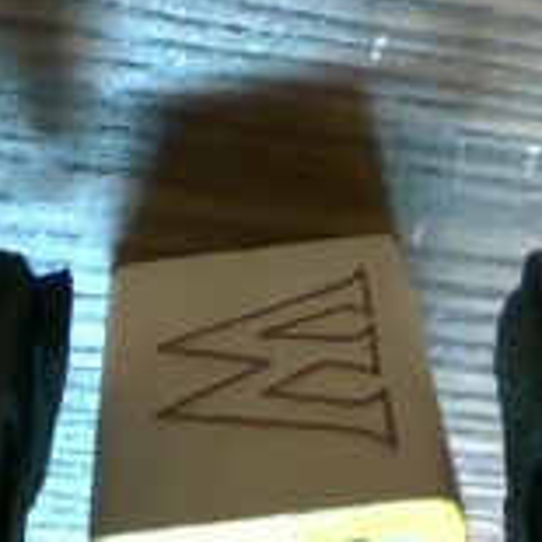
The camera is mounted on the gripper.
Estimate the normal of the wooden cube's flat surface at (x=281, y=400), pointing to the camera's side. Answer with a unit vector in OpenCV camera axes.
x=-0.07, y=-0.78, z=-0.63

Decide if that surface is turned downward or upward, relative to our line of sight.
Upward

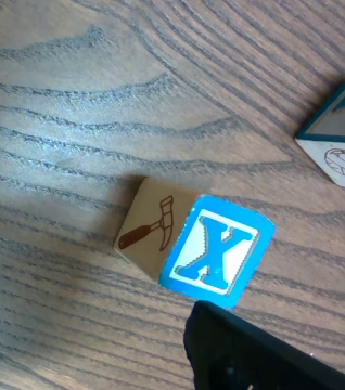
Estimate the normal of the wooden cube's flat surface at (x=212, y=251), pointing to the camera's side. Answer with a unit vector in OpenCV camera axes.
x=0.52, y=0.19, z=-0.83

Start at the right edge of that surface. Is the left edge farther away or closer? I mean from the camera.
Closer

